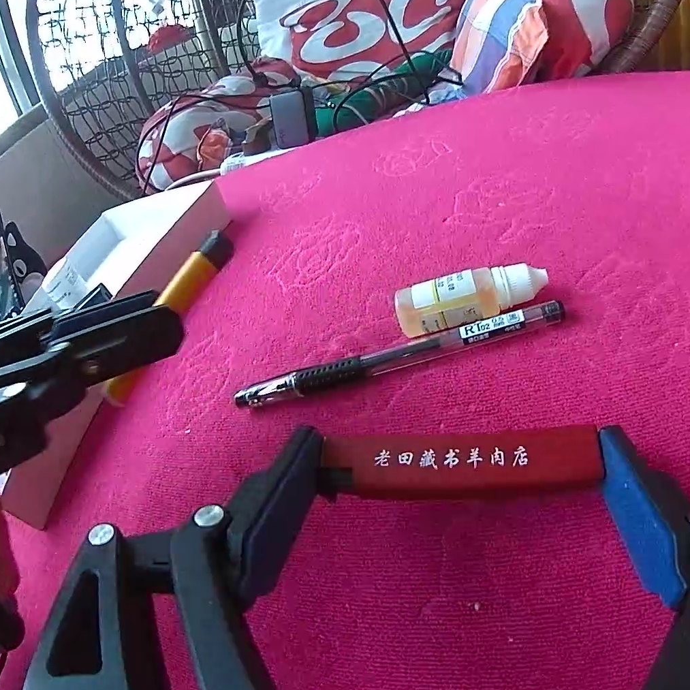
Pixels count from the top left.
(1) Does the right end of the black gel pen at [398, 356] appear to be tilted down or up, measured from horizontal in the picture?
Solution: up
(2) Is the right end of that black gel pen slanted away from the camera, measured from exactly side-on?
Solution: nope
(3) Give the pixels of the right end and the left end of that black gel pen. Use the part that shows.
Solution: [563, 306] and [233, 402]
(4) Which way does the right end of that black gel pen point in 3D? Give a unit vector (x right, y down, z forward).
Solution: (0.90, -0.27, -0.33)
